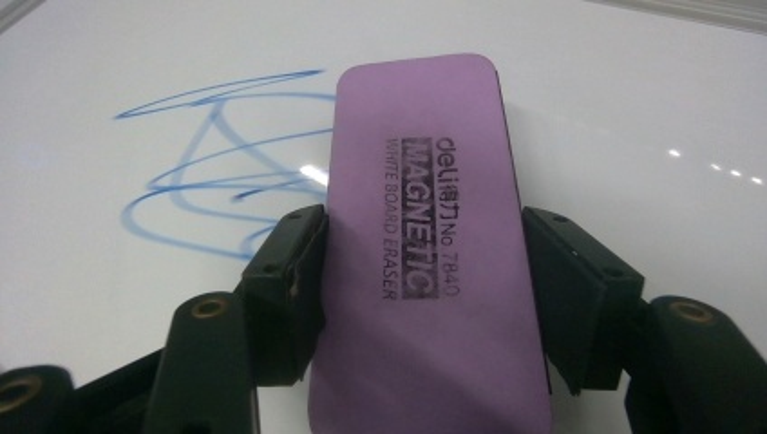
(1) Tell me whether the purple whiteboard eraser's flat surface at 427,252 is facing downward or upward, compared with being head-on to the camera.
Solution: up
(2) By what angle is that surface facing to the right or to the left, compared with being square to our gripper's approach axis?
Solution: left by 11°
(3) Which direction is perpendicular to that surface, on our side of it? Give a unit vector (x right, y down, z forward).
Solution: [-0.14, -0.39, -0.91]
